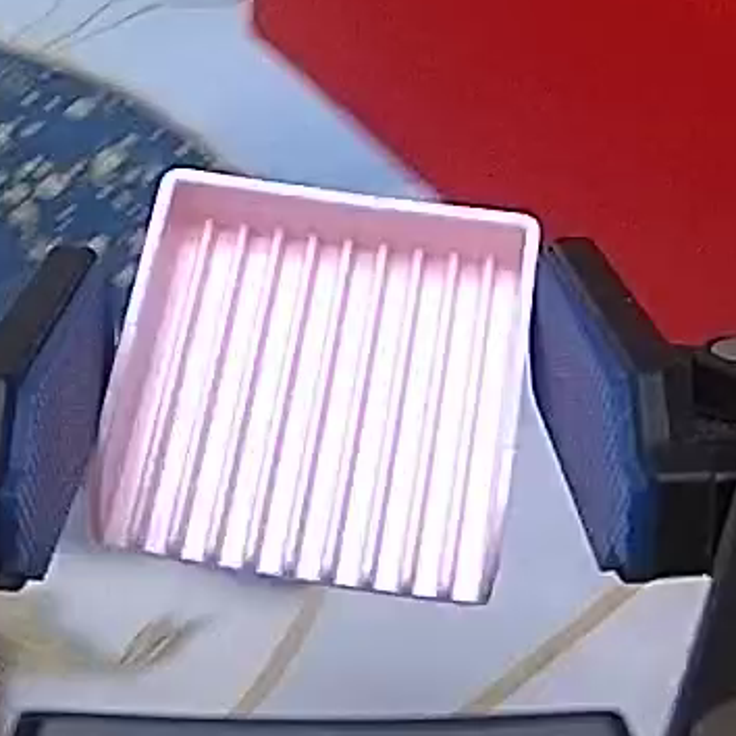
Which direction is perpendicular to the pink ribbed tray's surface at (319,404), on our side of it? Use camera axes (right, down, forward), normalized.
(-0.02, -0.35, -0.94)
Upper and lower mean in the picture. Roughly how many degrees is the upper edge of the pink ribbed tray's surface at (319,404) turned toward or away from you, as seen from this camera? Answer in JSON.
{"direction": "away", "degrees": 19}
